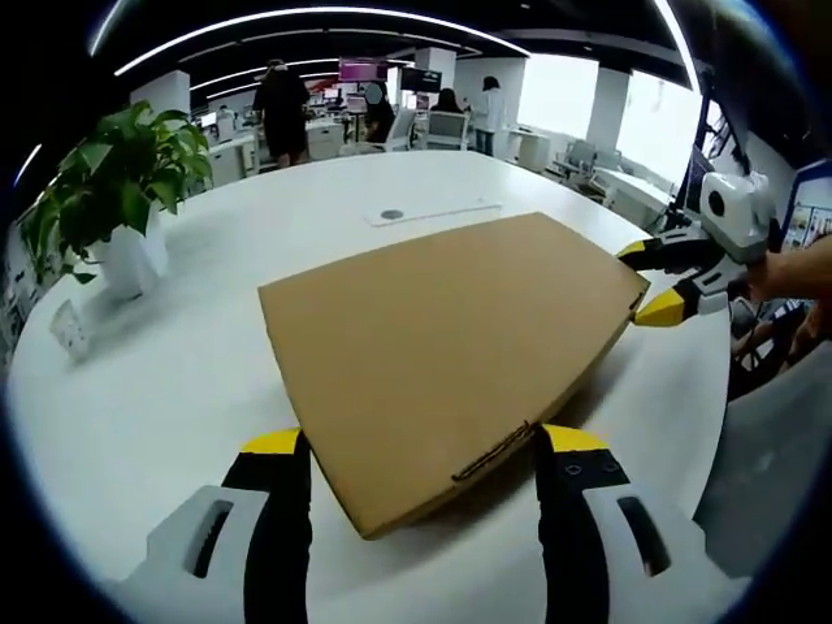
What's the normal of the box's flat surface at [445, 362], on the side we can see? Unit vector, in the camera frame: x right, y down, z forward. [0.06, -0.70, -0.71]
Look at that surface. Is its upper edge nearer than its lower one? no
